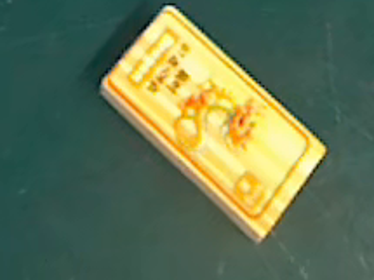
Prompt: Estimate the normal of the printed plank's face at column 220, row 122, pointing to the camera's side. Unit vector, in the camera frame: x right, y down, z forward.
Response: [0.08, -0.16, -0.98]

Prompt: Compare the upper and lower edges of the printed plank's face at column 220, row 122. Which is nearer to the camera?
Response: The lower edge

